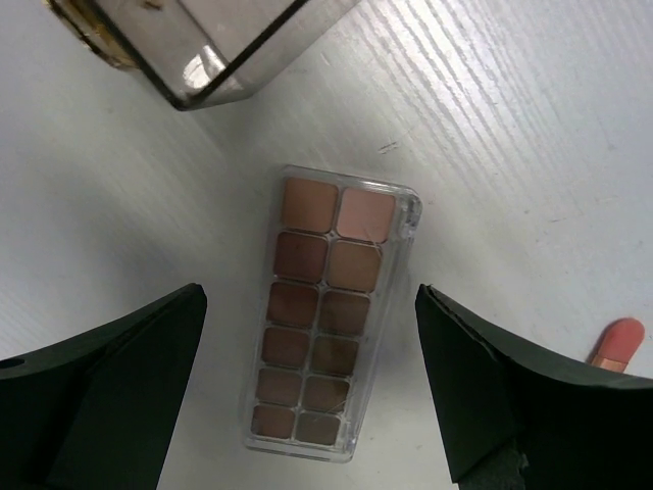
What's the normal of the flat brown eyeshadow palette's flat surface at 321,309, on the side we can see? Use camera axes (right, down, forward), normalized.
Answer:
(-0.01, 0.36, -0.93)
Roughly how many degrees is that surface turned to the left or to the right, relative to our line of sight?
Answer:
1 degree left.
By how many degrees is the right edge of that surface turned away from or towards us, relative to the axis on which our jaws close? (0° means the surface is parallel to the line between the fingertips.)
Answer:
0 degrees.
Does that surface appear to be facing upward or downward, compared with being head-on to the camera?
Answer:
Down.
